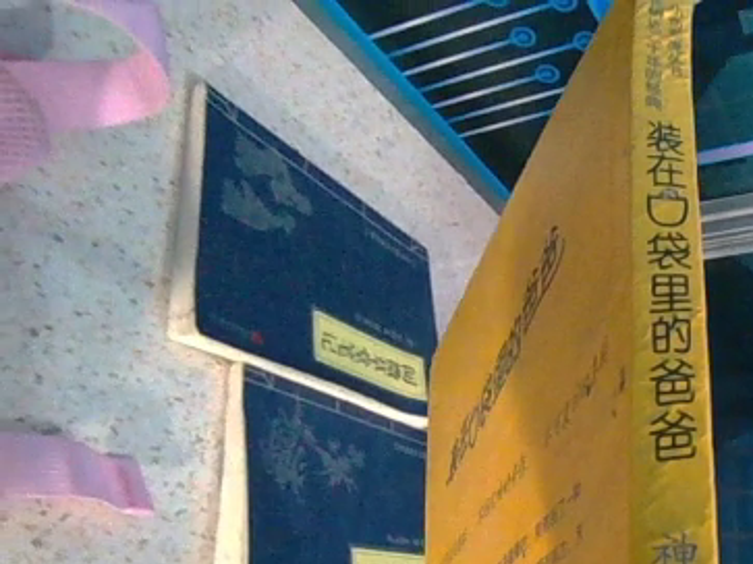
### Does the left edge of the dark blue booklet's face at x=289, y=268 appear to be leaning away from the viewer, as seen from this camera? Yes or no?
No.

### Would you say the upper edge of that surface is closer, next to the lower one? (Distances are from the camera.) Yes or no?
No.

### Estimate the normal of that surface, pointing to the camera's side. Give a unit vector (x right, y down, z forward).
x=0.79, y=-0.27, z=-0.55

